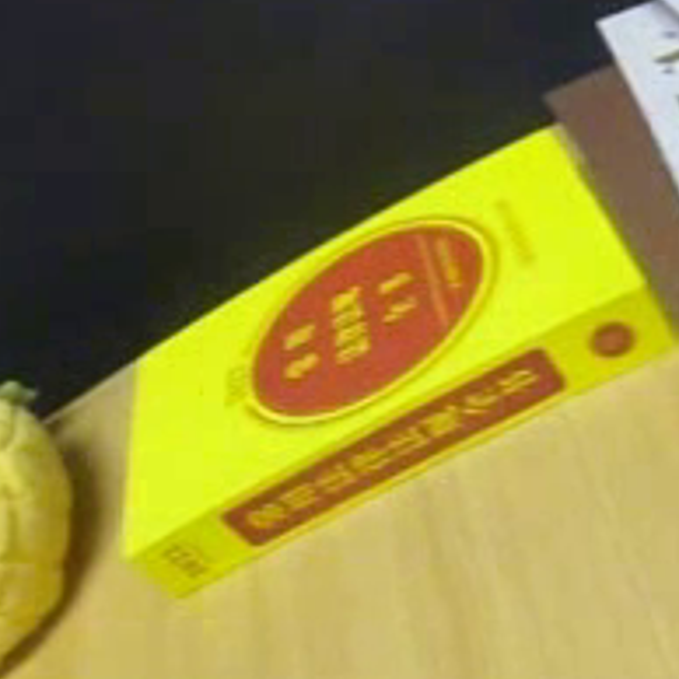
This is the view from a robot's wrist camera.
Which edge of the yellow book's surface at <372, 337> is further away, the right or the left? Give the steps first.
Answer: Normal (right, down, forward): (-0.57, -0.66, -0.49)
Result: the left edge
